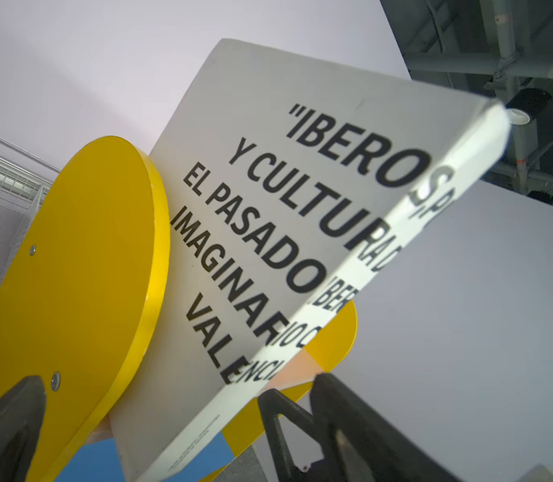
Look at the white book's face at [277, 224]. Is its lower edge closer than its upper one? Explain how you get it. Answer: Normal (right, down, forward): (-0.48, -0.28, -0.83)
Result: Yes
